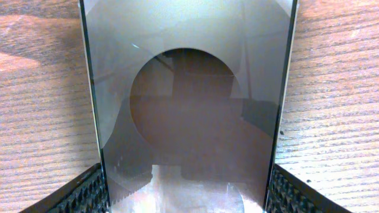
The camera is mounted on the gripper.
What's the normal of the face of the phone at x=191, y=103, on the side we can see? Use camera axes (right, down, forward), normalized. [-0.01, 0.29, -0.96]
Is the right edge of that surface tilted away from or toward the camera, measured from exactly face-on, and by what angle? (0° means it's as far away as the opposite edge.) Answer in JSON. {"direction": "none", "degrees": 0}
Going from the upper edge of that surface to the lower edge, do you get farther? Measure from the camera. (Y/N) Y
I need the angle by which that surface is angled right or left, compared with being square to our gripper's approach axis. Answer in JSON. {"direction": "none", "degrees": 0}
